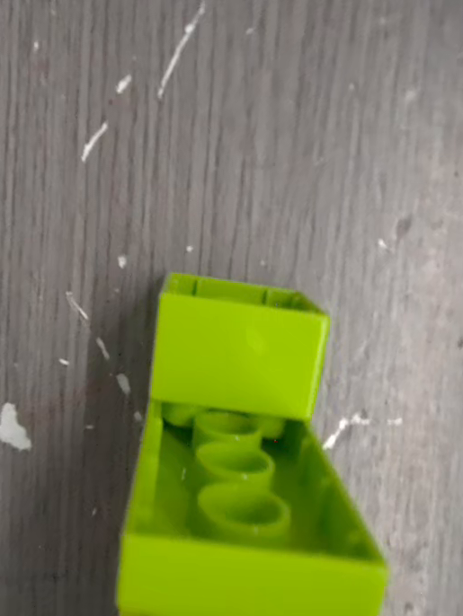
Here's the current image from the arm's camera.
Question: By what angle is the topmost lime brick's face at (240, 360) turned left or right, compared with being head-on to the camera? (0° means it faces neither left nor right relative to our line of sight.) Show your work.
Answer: Normal (right, down, forward): (0.09, -0.06, -0.99)
Result: right by 6°

